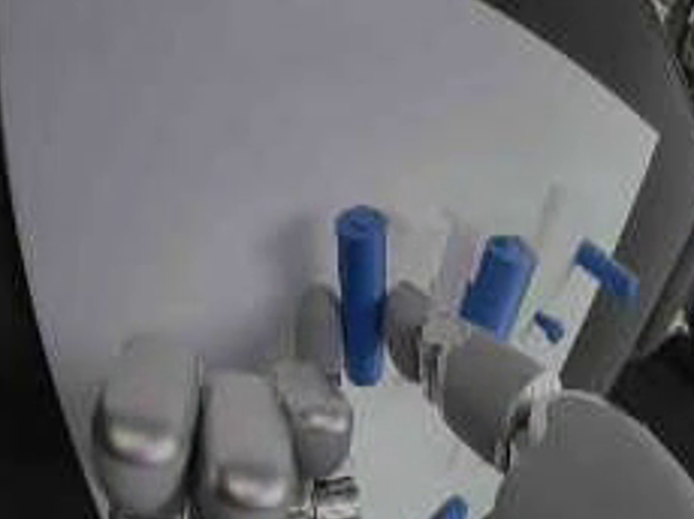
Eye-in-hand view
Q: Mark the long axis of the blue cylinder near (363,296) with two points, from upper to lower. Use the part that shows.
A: (358,206) and (368,385)
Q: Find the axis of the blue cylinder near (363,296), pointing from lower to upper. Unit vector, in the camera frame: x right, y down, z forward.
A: (-0.08, -0.80, -0.59)
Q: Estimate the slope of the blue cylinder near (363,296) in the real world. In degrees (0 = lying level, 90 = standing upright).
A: 2 deg.
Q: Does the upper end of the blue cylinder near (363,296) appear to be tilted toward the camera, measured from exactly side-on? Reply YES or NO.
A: YES
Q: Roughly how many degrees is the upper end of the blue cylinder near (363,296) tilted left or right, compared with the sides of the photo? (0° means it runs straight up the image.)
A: Left by 3 deg.
